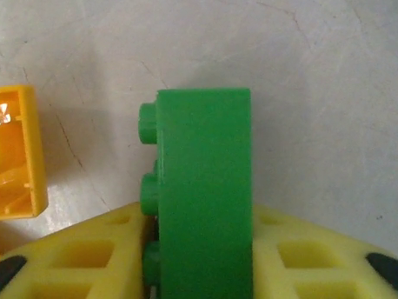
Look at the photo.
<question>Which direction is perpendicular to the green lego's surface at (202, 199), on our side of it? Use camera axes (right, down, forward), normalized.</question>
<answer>[-0.02, 0.16, -0.99]</answer>
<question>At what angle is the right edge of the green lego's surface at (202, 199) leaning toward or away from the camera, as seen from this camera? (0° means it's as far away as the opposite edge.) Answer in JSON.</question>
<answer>{"direction": "toward", "degrees": 1}</answer>
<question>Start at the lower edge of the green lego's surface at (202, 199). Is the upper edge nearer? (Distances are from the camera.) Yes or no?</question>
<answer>Yes</answer>
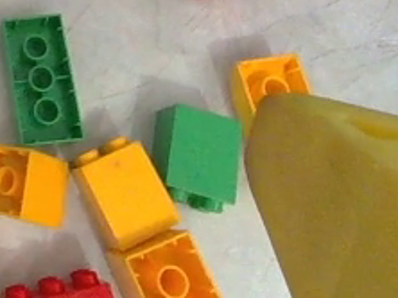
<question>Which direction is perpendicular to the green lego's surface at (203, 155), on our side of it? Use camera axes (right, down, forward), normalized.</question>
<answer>[0.35, -0.03, -0.94]</answer>
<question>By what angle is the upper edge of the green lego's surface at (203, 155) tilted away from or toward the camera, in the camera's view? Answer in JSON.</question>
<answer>{"direction": "away", "degrees": 2}</answer>
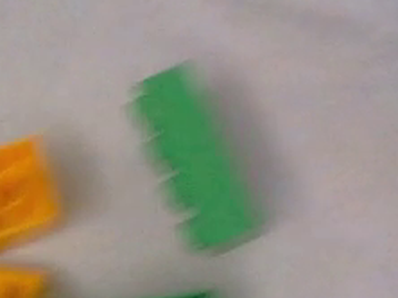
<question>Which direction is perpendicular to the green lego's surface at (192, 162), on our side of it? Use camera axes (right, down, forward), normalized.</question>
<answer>[-0.15, -0.25, -0.96]</answer>
